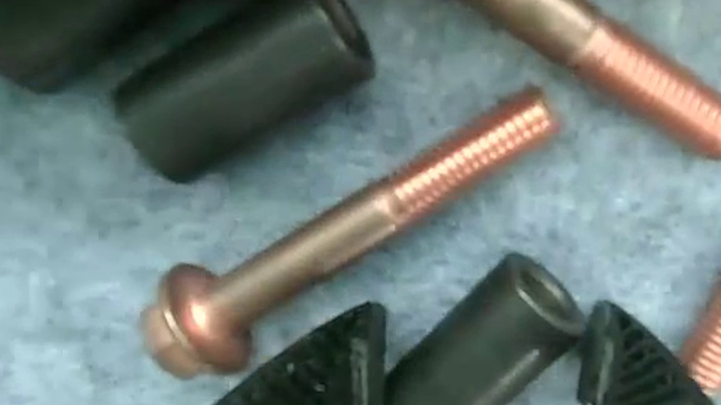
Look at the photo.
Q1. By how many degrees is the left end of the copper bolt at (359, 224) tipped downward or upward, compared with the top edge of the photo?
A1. Downward by 32 degrees

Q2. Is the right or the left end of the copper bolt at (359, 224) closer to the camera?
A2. The right end

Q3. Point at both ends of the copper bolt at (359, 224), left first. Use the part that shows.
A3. (152, 354) and (548, 104)

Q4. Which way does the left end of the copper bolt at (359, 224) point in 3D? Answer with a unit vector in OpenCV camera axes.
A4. [-0.80, 0.52, 0.29]

